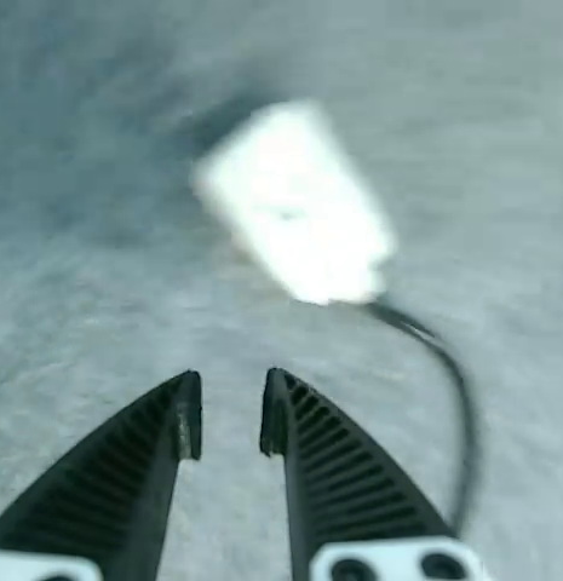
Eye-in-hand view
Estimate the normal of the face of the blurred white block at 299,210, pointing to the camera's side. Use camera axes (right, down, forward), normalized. (0.22, 0.18, -0.96)
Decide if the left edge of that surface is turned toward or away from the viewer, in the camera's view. toward
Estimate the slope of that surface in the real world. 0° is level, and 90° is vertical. 1°
